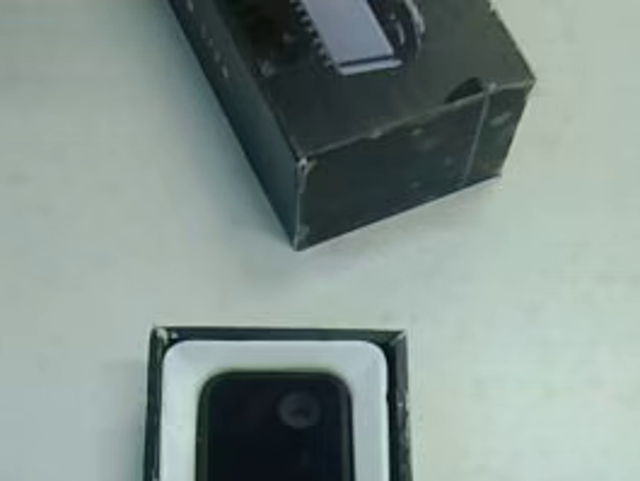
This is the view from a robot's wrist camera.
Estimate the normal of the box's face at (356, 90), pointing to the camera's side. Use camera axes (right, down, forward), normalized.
[0.04, -0.61, -0.80]

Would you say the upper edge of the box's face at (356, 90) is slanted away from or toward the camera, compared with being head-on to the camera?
away from the camera

